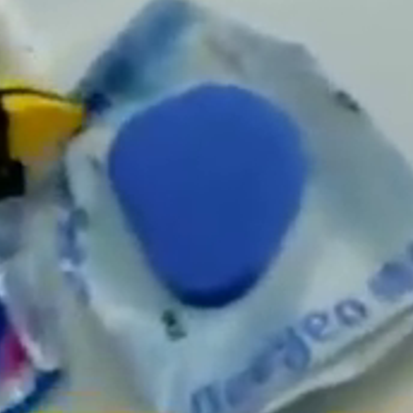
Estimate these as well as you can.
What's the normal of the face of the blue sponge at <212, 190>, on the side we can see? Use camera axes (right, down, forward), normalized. (-0.45, -0.51, -0.73)
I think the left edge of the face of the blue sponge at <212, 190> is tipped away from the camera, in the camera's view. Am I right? yes
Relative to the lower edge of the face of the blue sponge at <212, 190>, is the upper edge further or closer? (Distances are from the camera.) further
